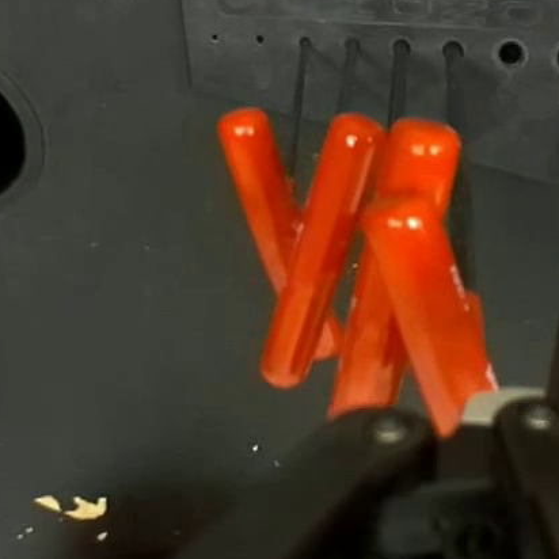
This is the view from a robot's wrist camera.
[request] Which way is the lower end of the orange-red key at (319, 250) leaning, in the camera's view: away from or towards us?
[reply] Away
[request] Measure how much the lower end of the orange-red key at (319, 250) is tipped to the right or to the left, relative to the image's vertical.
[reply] 16 deg left
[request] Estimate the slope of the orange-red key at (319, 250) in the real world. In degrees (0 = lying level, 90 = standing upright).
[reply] 0 deg
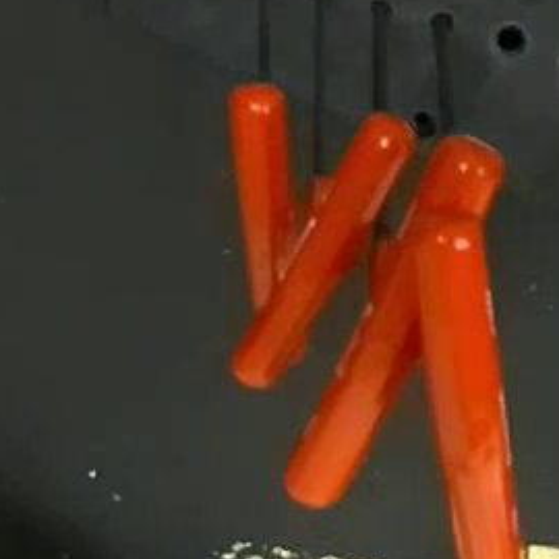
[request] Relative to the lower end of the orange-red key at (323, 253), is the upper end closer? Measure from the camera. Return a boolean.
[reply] True
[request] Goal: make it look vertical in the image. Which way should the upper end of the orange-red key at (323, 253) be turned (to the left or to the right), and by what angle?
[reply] Turn it 29 deg left
